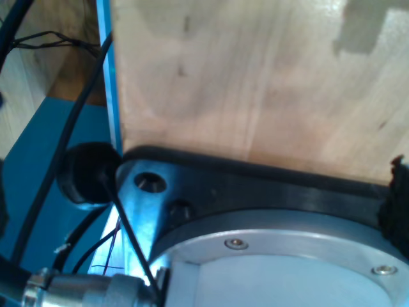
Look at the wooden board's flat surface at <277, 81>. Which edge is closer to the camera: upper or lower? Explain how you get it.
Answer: Normal (right, down, forward): (-0.13, 0.70, -0.70)
Result: The upper edge.
